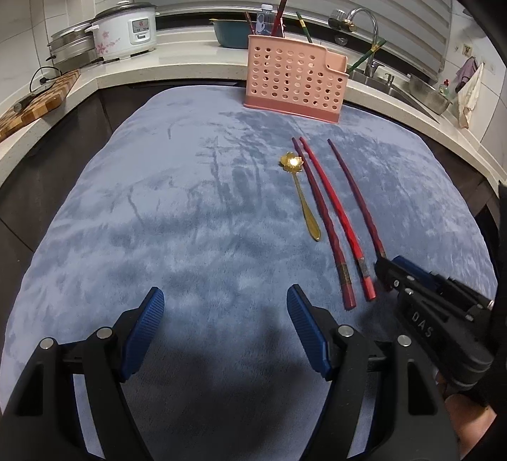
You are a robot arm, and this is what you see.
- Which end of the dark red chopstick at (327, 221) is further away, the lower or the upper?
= Upper.
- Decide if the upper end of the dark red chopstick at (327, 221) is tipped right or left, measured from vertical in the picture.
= Left.
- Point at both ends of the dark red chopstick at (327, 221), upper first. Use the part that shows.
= (292, 137) and (351, 309)
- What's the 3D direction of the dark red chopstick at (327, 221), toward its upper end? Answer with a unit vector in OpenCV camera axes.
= (-0.08, -0.81, 0.59)
